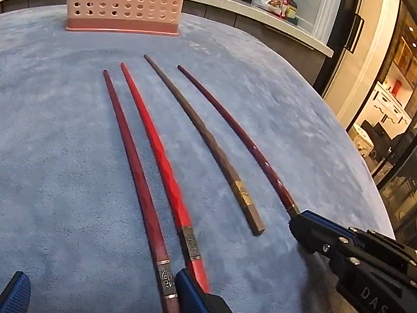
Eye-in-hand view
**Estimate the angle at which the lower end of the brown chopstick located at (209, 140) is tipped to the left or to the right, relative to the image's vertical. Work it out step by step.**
Ends: lower (260, 234); upper (144, 55)
Result: 33° to the right

